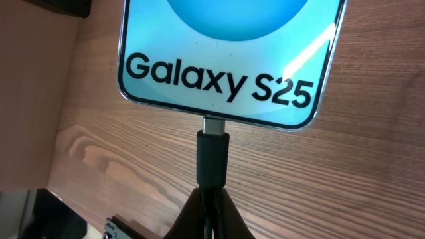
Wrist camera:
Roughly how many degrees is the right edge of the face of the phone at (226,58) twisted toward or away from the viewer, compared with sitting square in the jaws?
6° toward
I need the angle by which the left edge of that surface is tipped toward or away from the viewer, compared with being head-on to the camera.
3° away
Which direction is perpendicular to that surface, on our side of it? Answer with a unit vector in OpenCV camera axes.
x=-0.11, y=0.13, z=-0.99
